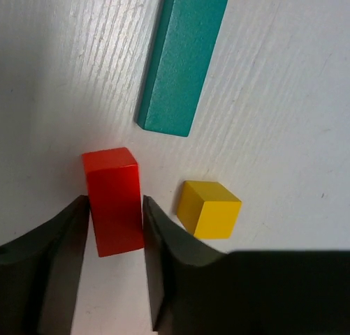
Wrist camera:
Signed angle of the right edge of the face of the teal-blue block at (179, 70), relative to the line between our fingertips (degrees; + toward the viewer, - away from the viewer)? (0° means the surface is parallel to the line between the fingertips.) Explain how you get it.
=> Normal (right, down, forward): [0.36, 0.38, -0.85]
Line between the fingertips: [0.98, 0.01, 0.17]
Result: -12
